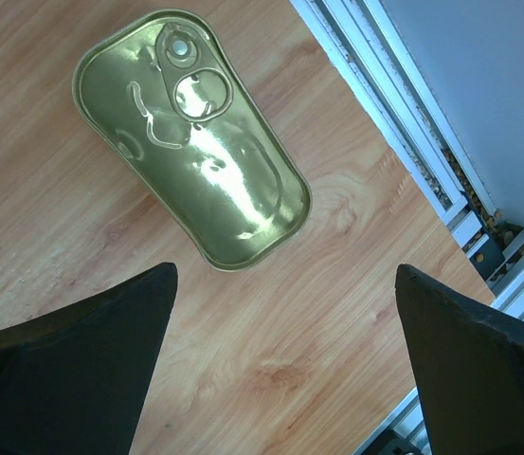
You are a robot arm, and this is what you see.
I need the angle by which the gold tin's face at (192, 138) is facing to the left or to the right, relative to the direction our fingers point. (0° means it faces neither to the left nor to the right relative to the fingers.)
Right by 24°.
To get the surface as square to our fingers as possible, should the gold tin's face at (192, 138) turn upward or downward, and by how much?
Turn it down by 31°.
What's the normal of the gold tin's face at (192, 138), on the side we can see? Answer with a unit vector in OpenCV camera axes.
[0.26, 0.30, -0.92]
